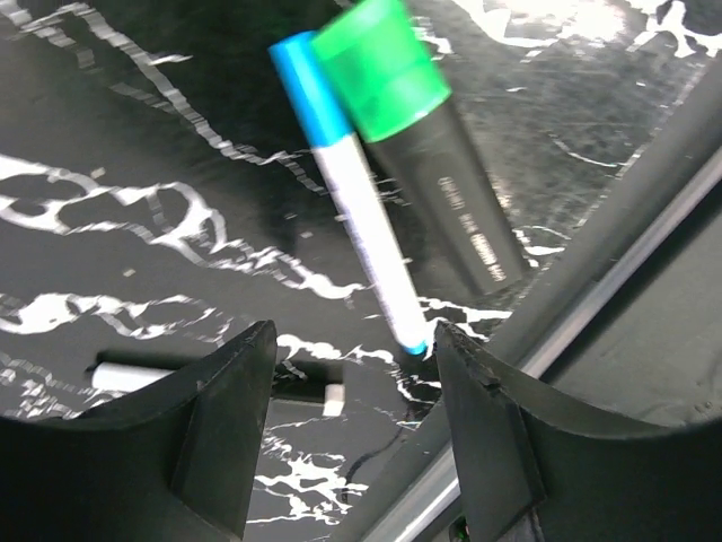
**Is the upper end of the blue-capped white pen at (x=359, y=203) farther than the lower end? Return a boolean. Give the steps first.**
Ends: upper (x=291, y=36); lower (x=420, y=353)
Axis, lower to upper (right, down, forward): x=-0.35, y=-0.77, z=-0.54
Result: False

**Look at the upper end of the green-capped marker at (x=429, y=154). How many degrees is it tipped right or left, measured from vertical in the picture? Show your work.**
Ends: upper (x=344, y=11); lower (x=506, y=285)
Result: 31° left.

